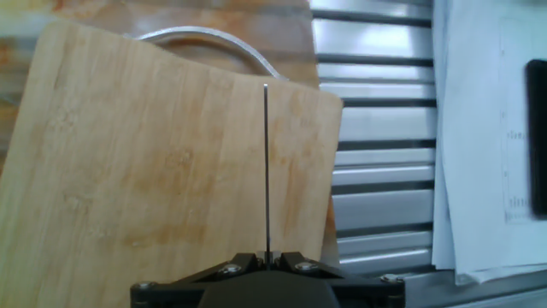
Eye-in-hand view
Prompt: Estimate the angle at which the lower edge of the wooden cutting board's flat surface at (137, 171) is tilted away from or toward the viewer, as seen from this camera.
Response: 0°.

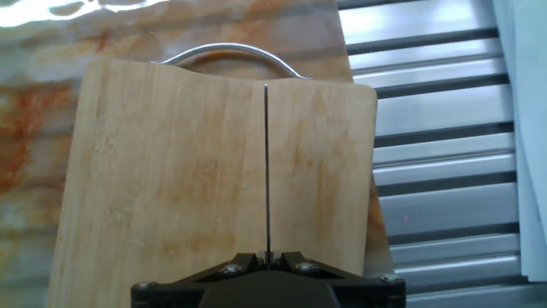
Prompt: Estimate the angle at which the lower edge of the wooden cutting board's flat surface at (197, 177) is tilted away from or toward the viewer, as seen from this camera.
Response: 1° toward the viewer.

